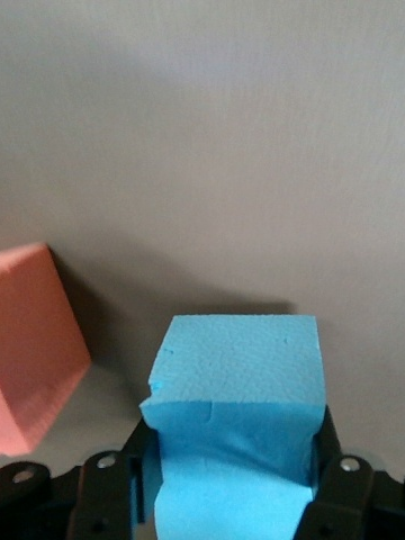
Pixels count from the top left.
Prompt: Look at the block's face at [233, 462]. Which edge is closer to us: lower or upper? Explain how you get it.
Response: Normal (right, down, forward): [-0.17, 0.28, -0.94]
Result: the upper edge

